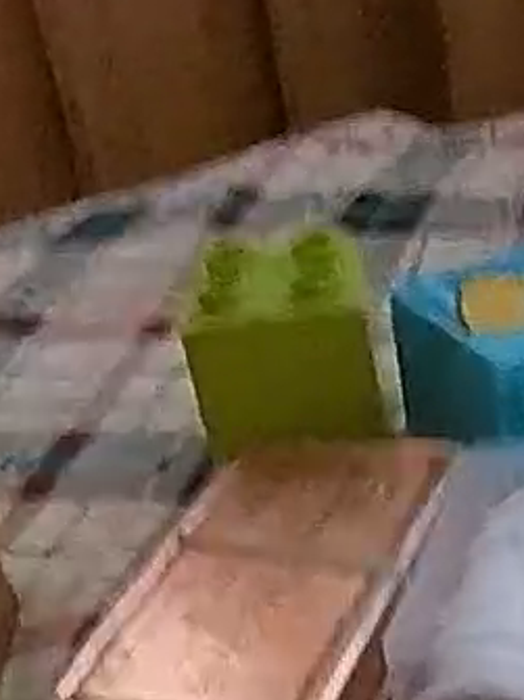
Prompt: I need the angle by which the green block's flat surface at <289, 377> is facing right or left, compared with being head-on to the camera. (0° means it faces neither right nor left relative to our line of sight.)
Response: 4 degrees left

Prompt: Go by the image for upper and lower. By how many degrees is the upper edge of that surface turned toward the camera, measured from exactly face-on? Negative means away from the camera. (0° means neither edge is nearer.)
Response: 20

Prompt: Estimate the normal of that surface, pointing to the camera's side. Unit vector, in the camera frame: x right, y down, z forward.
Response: [-0.09, 0.32, -0.94]

